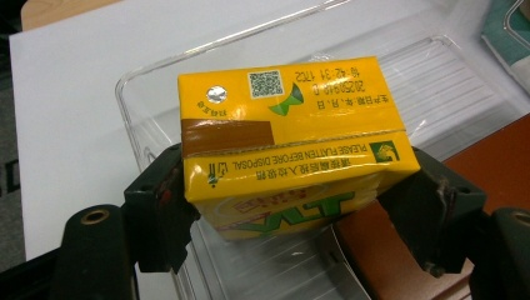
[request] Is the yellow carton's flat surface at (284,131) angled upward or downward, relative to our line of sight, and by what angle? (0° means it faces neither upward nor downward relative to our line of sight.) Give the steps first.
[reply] Normal (right, down, forward): x=0.03, y=-0.35, z=-0.94
Result: 24 deg upward.
